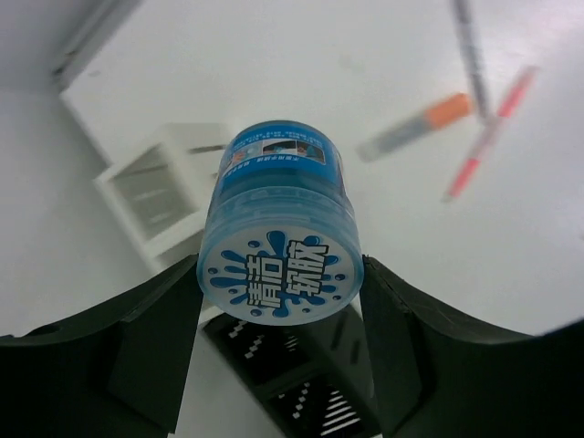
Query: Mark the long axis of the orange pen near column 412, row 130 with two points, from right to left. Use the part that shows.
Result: column 470, row 100 and column 359, row 156
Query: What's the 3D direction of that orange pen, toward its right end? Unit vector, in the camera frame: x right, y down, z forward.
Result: (0.83, -0.38, -0.41)
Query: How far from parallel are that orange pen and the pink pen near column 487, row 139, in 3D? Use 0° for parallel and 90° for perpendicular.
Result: 37°
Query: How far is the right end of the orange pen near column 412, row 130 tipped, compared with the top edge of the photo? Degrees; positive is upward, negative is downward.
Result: 26
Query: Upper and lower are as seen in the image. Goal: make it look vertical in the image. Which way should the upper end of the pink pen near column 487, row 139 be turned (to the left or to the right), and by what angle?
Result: turn it 32° left
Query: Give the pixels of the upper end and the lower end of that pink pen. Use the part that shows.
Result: column 533, row 66 and column 448, row 202
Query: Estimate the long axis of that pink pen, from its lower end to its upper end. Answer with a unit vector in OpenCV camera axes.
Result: (0.40, -0.85, -0.36)
